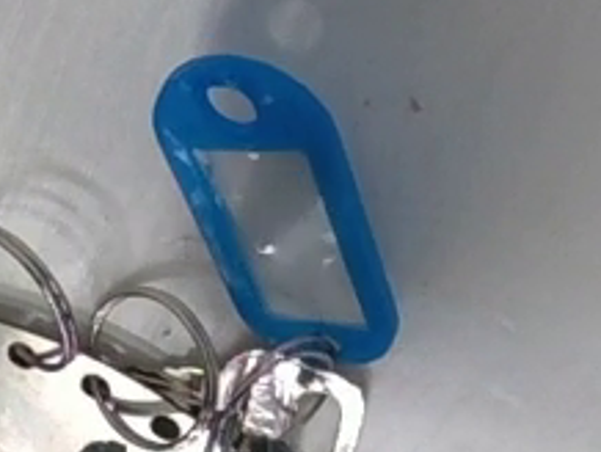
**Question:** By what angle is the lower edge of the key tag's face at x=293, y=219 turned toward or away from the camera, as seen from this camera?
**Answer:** away by 29°

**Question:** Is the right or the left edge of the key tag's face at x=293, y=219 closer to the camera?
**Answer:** right

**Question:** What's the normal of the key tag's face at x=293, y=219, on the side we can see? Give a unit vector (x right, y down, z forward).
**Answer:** (-0.23, 0.48, -0.85)

